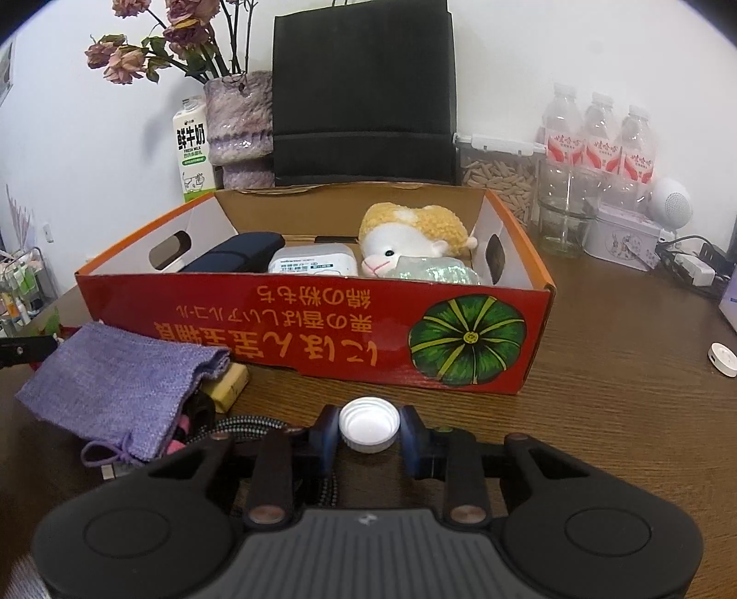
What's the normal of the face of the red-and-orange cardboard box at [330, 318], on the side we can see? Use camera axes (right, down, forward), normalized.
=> (-0.17, 0.53, -0.83)
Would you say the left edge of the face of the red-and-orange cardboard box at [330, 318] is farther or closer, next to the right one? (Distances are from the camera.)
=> farther
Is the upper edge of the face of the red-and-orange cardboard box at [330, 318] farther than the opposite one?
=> no
